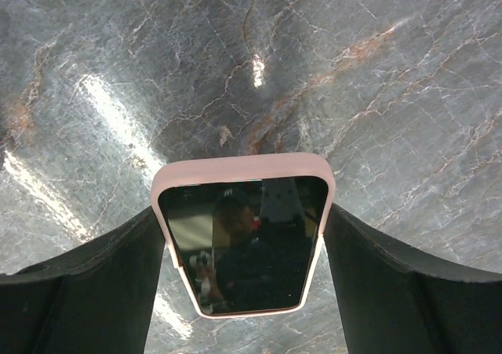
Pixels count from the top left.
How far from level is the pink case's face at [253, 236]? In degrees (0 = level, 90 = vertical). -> 12°.
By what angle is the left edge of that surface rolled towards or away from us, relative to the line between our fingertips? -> 3° towards.
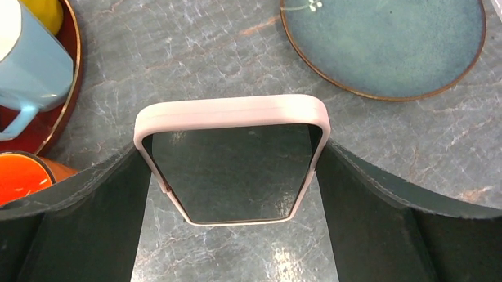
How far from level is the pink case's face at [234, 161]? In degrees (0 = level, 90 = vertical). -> 76°.
